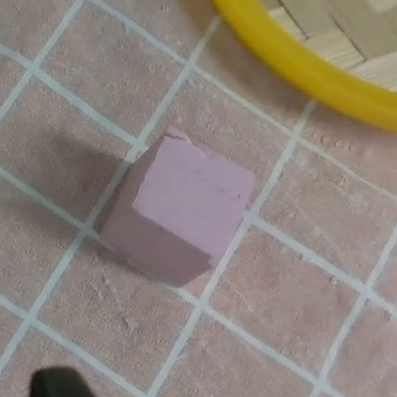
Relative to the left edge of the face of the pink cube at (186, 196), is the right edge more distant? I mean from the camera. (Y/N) Y
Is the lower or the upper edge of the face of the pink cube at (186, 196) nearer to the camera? the lower edge
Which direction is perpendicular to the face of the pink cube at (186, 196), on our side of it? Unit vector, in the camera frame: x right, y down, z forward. (0.40, -0.35, -0.85)
